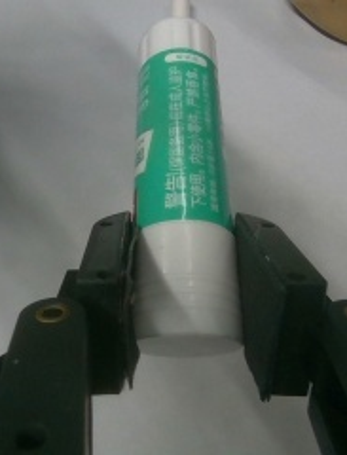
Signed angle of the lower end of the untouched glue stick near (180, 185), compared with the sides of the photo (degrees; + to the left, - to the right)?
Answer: -3
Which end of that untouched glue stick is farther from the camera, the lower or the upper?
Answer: Upper.
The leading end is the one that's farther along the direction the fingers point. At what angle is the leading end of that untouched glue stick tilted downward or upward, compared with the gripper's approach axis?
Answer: Up by 46°.
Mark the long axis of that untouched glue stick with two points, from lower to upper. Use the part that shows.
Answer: (187, 355) and (172, 1)
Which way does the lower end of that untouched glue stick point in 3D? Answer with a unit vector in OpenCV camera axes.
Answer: [0.03, 0.89, -0.45]
